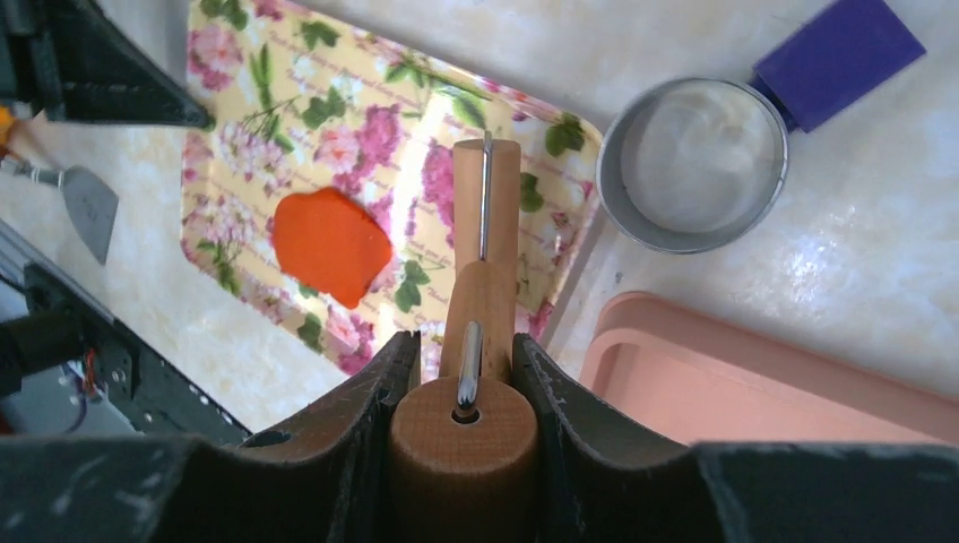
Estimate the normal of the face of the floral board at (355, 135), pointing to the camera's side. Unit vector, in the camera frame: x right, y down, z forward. (-0.45, 0.23, -0.86)
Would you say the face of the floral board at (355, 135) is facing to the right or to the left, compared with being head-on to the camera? left
